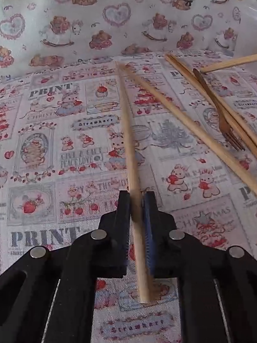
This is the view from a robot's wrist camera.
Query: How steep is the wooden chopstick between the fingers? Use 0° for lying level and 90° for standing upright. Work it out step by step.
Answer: Ends: upper (x=121, y=72); lower (x=146, y=302)
Axis, lower to upper (right, down, forward): x=-0.08, y=-0.84, z=0.54
Up: x=-0.01, y=-0.50, z=-0.86
Result: 3°.
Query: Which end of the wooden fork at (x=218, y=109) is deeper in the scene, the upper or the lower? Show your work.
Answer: Ends: upper (x=195, y=67); lower (x=237, y=153)
Axis, lower to upper (right, down, forward): x=-0.07, y=-0.89, z=0.46
Result: The upper end.
